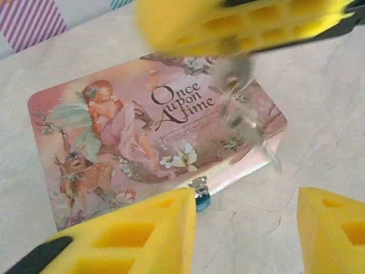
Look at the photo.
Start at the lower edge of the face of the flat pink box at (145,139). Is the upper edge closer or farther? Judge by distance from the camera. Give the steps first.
Normal (right, down, forward): [-0.07, -0.50, -0.86]
Result: farther

